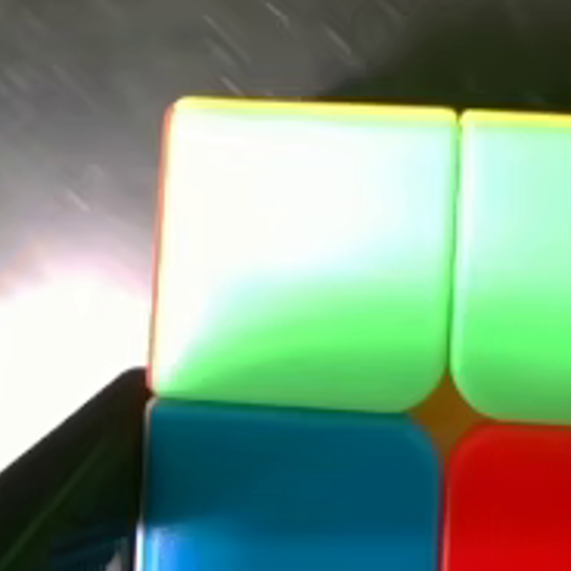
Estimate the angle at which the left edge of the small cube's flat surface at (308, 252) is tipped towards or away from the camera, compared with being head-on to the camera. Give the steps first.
Normal (right, down, forward): x=-0.18, y=0.07, z=-0.98
Result: away by 9°
